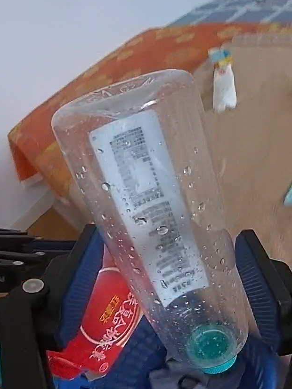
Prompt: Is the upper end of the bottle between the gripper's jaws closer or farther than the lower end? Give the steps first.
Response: Ends: upper x=109, y=85; lower x=225, y=370
Axis, lower to upper (right, down, forward): (-0.34, -0.85, -0.40)
Result: closer

